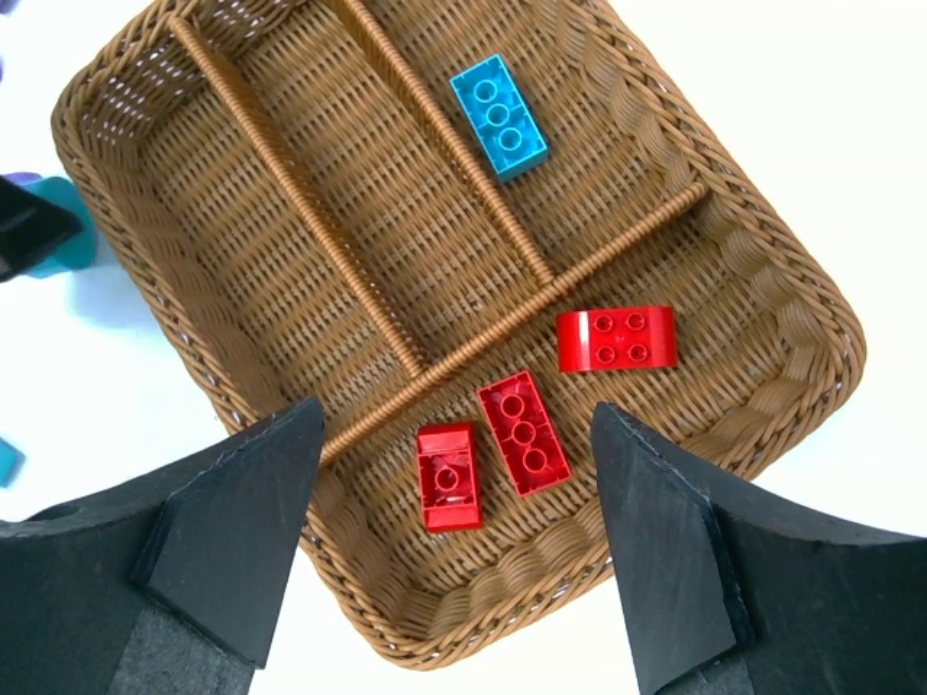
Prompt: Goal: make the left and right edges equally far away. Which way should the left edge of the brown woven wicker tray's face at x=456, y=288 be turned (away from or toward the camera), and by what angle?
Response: turn it toward the camera by 10 degrees

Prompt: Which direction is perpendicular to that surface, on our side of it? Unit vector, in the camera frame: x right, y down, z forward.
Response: [-0.16, -0.03, -0.99]

